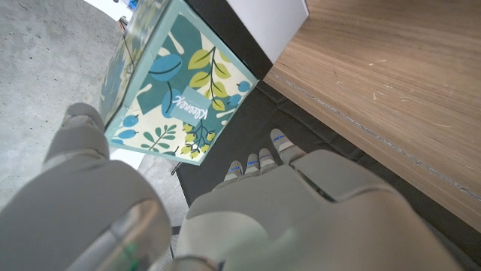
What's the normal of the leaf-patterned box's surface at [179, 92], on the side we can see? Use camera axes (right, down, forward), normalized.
x=0.52, y=0.59, z=-0.61
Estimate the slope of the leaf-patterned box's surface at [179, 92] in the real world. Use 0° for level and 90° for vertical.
89°
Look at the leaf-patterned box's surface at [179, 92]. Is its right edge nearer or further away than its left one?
further away
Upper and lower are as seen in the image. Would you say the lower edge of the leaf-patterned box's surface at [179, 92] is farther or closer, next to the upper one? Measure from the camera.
farther
